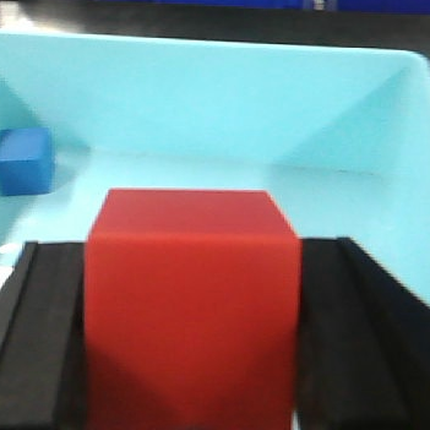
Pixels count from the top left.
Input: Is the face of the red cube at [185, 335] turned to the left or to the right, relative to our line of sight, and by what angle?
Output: 5 degrees to the right
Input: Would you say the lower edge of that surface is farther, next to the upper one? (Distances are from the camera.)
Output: yes
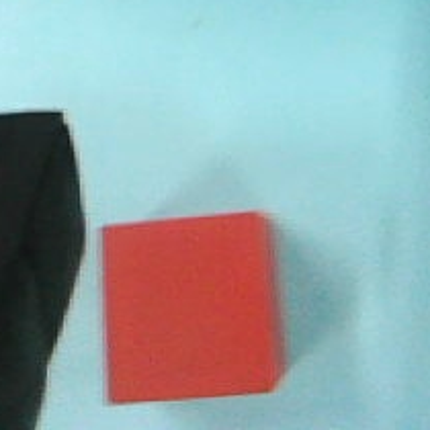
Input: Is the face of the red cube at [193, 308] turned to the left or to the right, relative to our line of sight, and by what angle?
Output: 9 degrees to the left
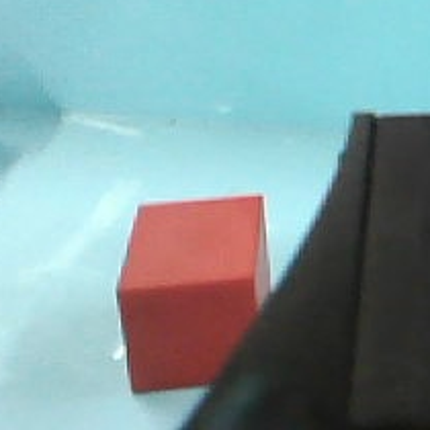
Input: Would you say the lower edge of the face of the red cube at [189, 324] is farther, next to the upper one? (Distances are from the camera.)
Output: yes
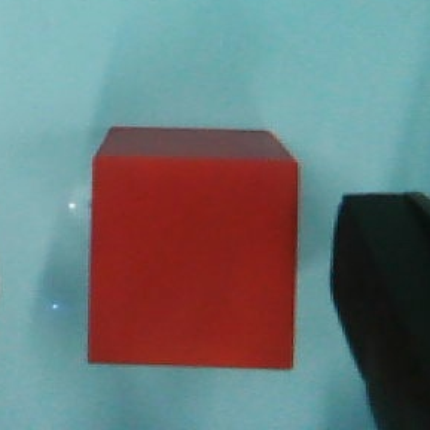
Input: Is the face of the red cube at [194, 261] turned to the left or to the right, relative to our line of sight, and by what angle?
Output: 3 degrees to the right
